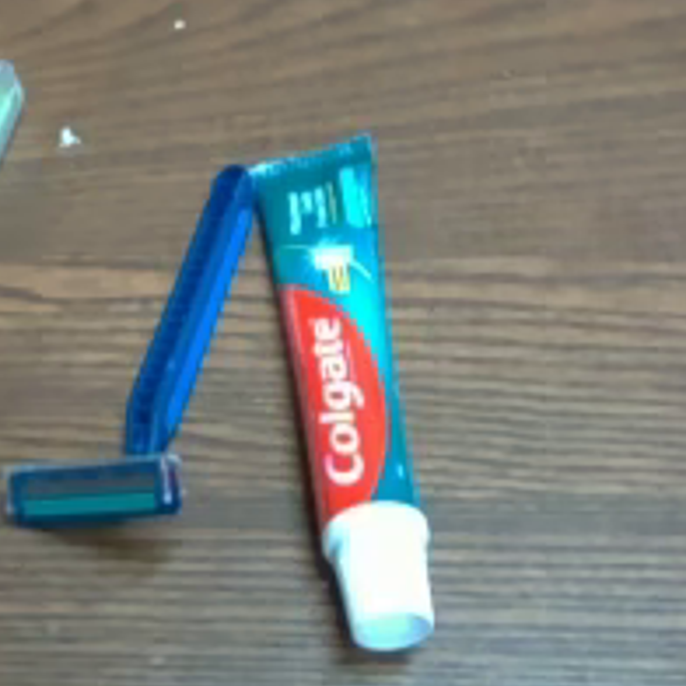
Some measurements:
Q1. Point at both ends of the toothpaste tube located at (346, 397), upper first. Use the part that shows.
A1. (304, 147) and (388, 651)

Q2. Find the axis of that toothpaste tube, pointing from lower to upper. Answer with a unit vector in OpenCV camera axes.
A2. x=-0.13, y=-0.75, z=0.65

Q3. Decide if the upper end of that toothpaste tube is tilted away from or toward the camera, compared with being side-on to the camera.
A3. Away from the camera

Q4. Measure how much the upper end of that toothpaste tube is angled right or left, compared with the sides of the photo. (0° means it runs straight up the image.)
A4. Left by 9 degrees

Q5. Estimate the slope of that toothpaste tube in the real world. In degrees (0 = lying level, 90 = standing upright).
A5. 1 degree

